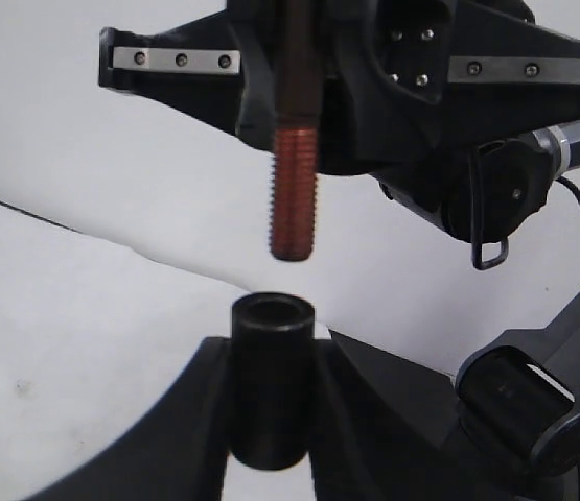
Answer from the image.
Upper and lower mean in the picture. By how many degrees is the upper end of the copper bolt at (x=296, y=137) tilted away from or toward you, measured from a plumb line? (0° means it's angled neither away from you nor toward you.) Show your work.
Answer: Ends: upper (x=302, y=0); lower (x=291, y=261)
Axis, lower to upper (right, down, forward): (0.04, -0.95, -0.31)
Up: (0.35, -0.88, -0.31)
Result: 1° away
